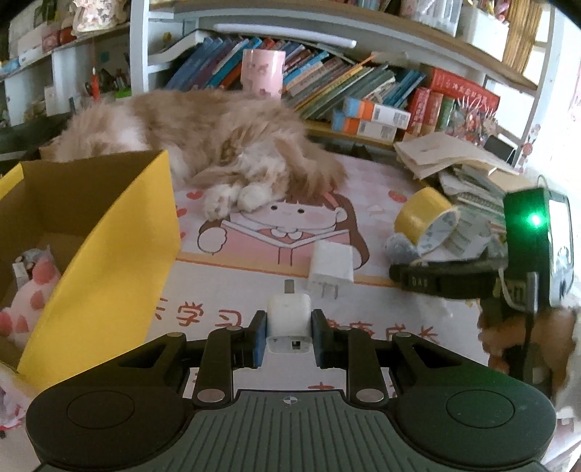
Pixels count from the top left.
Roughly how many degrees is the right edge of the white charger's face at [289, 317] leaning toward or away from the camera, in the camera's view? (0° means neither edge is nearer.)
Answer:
6 degrees toward.
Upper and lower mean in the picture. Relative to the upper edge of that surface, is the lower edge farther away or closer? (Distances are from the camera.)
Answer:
Closer.
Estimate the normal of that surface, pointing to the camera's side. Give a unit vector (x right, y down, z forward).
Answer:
[-0.08, -0.83, -0.56]
